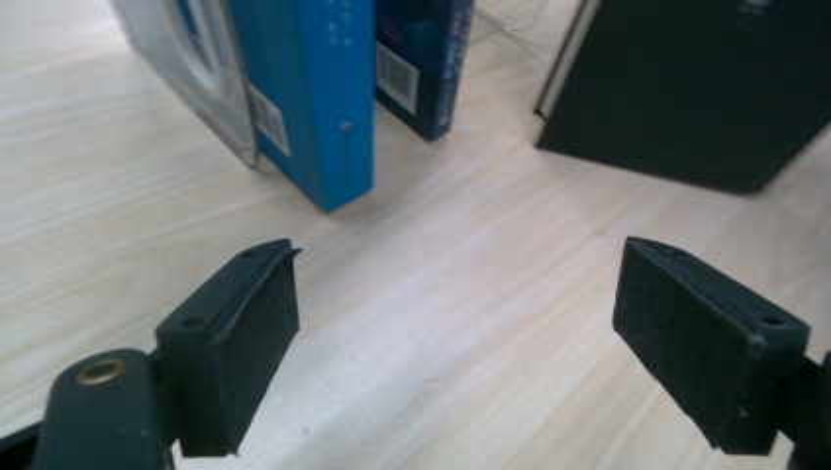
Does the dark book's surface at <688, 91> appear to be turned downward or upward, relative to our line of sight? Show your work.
Normal (right, down, forward): x=-0.16, y=0.74, z=-0.66
Result: down
